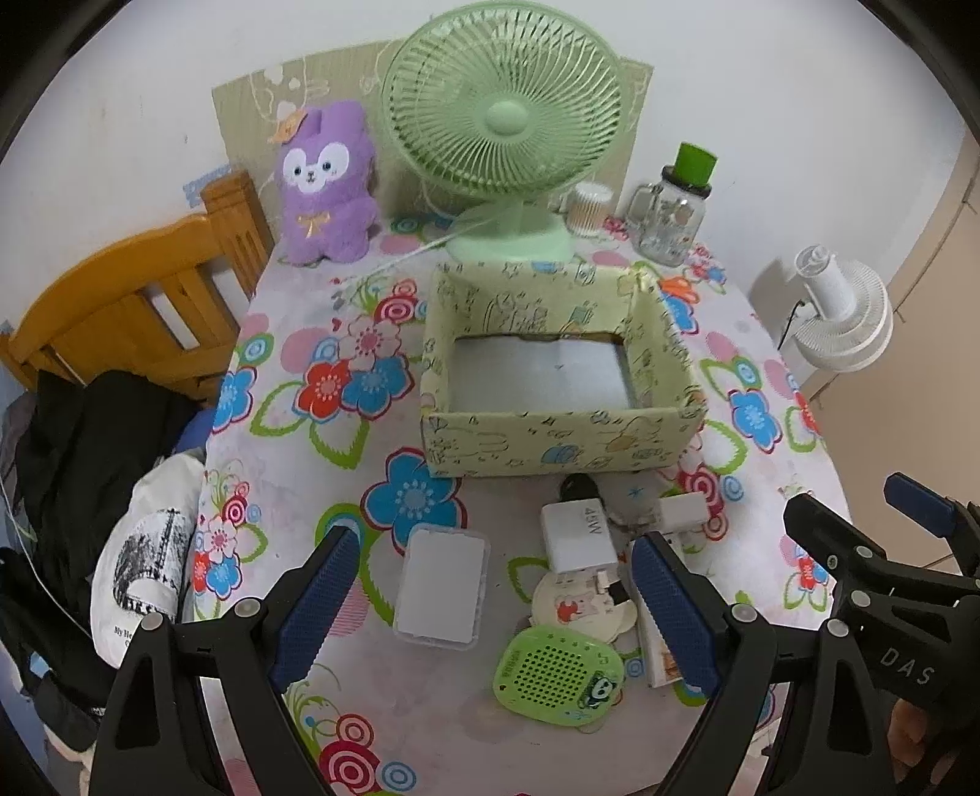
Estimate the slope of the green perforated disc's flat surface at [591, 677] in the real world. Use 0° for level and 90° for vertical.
12 degrees.
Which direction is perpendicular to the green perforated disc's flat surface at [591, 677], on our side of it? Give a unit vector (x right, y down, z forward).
[-0.03, -0.38, -0.92]
